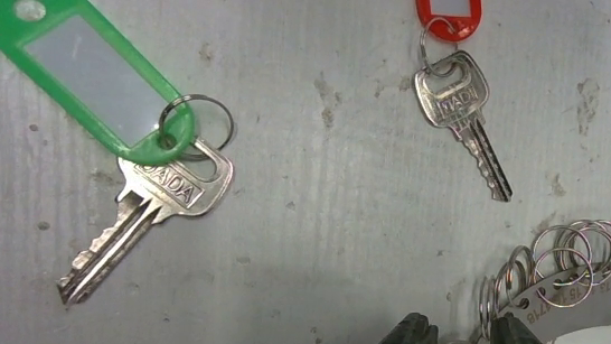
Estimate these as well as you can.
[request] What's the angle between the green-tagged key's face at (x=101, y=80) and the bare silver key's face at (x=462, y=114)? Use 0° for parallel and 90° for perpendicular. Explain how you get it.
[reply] Normal (right, down, forward): [0.15, -0.15, -0.98]
Other normal: [0.15, -0.07, -0.99]
Result: 5 deg
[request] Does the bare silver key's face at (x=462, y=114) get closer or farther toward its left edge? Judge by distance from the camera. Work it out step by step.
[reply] Normal (right, down, forward): [0.15, -0.07, -0.99]
Result: closer
